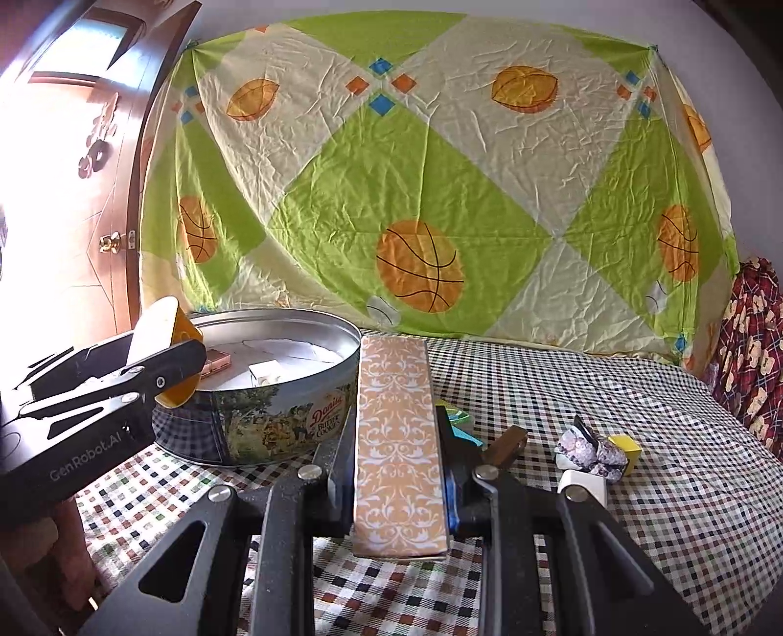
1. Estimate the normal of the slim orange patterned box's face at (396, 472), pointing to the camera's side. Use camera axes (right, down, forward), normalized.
[0.01, -0.75, -0.66]
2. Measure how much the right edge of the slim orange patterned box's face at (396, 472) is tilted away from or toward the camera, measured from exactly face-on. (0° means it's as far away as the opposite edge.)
away from the camera by 1°
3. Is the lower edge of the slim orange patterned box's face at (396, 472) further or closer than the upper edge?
closer
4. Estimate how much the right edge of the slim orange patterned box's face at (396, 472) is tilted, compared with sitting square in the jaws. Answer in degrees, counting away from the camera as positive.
1
